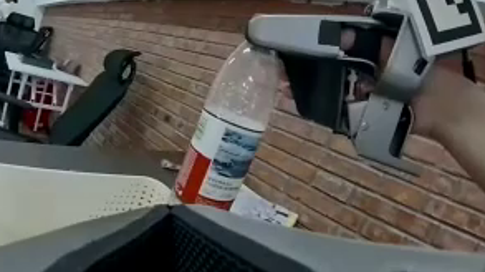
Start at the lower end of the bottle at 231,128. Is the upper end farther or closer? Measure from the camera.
closer
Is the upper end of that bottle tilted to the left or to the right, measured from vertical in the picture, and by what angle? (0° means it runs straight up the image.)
23 degrees right
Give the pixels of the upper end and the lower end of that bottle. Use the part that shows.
263,48 and 196,208
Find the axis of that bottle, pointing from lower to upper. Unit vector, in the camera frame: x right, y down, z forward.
x=0.39, y=-0.91, z=-0.14
